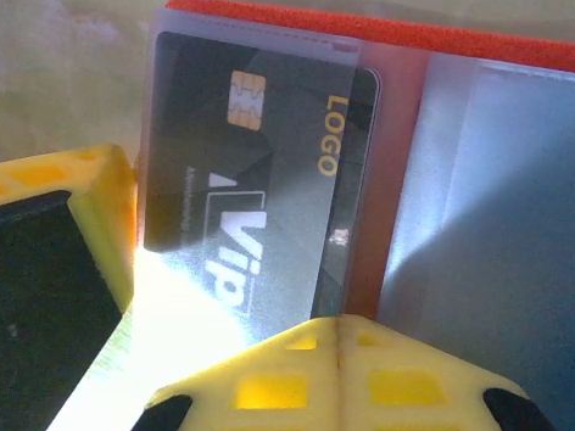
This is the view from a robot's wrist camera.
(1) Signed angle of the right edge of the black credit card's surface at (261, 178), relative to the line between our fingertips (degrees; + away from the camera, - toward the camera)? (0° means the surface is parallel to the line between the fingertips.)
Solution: -27
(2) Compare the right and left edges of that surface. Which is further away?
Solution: the left edge
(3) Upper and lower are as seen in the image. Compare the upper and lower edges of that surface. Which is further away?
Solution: the lower edge
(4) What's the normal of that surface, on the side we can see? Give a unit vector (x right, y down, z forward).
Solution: (-0.54, 0.26, -0.80)
